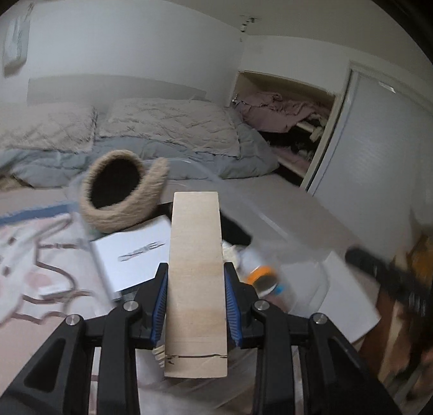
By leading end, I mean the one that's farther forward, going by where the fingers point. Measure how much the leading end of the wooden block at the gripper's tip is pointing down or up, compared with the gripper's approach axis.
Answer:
up by 43°
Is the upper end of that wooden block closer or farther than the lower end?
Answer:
farther
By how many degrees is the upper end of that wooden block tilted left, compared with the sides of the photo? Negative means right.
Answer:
1
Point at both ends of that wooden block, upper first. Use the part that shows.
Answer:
[193, 191] and [196, 377]
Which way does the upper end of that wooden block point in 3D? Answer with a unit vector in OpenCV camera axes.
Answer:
[-0.07, -0.82, 0.57]
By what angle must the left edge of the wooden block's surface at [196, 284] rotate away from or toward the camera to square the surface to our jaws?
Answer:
turn it away from the camera by 1°
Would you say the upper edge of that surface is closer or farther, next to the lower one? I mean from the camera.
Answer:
farther
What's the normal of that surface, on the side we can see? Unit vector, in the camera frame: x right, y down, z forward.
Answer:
[0.12, -0.58, -0.81]
